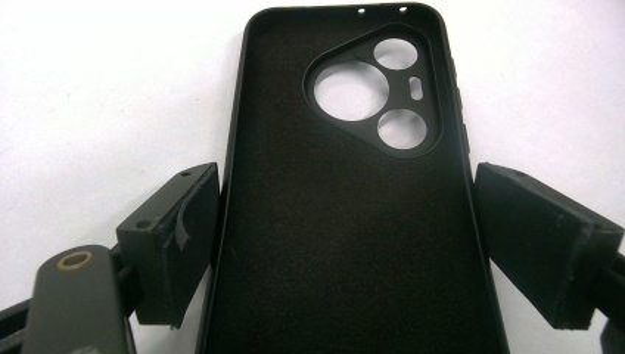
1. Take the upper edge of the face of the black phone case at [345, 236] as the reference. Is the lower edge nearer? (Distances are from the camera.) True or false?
True.
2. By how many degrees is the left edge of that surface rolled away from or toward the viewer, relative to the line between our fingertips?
0 degrees.
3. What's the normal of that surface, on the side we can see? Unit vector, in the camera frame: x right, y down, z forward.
x=0.01, y=-0.50, z=-0.87
